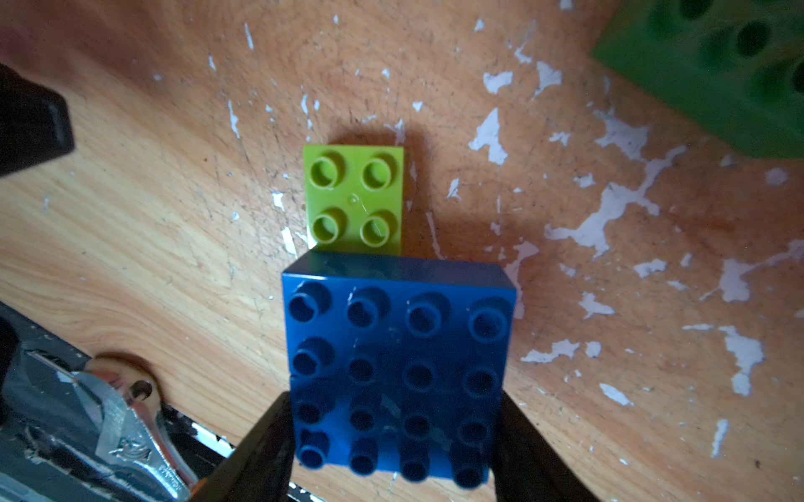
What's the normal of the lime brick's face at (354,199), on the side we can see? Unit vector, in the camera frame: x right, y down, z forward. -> [-0.06, 0.26, -0.96]
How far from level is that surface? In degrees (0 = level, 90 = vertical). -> 1 deg
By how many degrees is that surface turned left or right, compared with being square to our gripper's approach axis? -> 5 deg left
